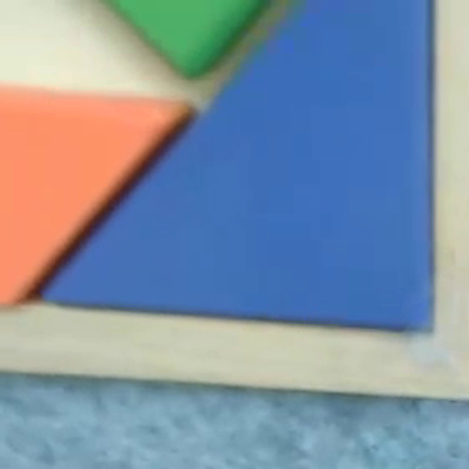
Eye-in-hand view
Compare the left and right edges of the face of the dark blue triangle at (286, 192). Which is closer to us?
right
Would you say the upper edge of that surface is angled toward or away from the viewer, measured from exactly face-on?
toward
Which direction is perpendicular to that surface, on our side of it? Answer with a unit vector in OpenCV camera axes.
(-0.34, 0.31, -0.89)
